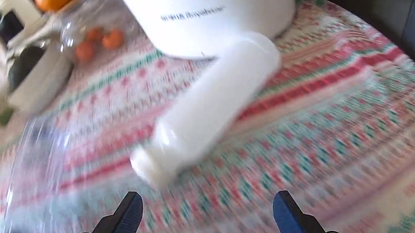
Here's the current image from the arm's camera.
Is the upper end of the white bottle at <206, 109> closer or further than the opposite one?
Further.
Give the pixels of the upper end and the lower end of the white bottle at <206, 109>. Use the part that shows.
<268, 39> and <145, 181>
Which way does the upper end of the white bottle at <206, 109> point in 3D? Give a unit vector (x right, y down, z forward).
x=0.64, y=-0.75, z=0.19
